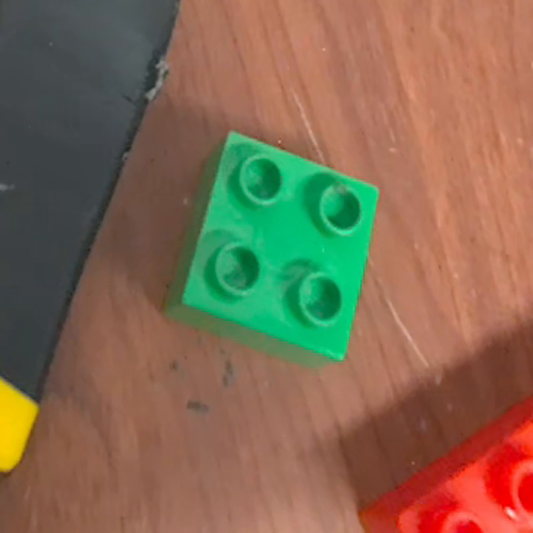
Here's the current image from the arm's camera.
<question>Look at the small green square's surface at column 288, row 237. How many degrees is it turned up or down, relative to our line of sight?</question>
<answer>up by 11 degrees</answer>
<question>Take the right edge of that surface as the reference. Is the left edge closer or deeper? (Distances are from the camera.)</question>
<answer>closer</answer>
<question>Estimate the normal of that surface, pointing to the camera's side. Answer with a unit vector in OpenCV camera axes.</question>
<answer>x=0.27, y=-0.15, z=-0.95</answer>
